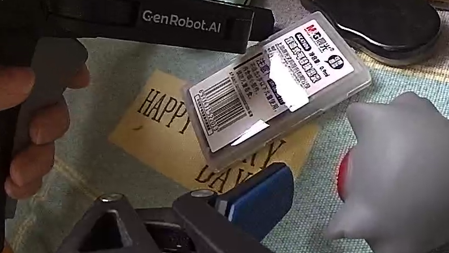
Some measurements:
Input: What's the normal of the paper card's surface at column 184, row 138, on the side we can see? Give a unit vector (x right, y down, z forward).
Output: [-0.42, -0.52, -0.74]
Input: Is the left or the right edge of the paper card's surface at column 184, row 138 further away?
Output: the left edge
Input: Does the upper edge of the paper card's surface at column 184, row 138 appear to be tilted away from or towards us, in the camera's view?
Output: away from us
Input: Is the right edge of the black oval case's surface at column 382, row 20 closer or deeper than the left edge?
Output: closer
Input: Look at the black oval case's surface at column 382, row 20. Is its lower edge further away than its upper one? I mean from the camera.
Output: nope
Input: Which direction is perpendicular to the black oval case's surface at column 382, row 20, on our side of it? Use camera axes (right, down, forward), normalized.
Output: [-0.42, -0.51, -0.75]
